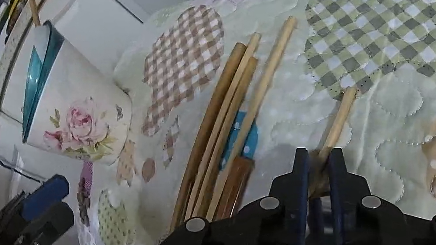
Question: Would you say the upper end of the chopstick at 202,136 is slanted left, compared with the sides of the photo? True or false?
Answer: false

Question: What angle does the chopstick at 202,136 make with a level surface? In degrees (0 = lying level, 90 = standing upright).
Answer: 0°

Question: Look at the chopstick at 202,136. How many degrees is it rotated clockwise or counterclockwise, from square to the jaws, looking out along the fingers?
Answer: clockwise by 20°

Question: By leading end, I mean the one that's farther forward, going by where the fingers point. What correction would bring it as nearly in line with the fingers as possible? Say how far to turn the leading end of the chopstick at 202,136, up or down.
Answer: turn it down by 56°

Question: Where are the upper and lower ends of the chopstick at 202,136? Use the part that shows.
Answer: 242,43 and 173,232

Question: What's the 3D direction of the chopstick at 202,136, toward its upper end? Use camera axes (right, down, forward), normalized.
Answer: (0.37, -0.93, 0.07)

